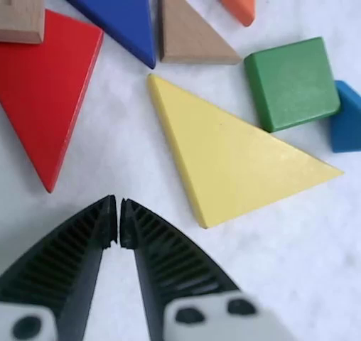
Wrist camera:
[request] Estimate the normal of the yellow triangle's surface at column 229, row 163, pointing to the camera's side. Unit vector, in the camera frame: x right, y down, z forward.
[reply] x=0.25, y=-0.01, z=-0.97
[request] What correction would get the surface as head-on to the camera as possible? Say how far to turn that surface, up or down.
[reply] Turn it 2° down
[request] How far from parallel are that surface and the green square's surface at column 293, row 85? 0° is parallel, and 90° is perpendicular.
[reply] 2°
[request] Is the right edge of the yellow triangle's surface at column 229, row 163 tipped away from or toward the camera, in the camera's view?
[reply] Away
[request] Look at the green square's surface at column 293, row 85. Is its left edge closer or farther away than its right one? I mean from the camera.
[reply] Closer
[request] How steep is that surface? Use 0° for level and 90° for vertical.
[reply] 2°
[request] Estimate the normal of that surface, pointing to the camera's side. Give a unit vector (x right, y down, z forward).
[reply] x=0.21, y=0.00, z=-0.98
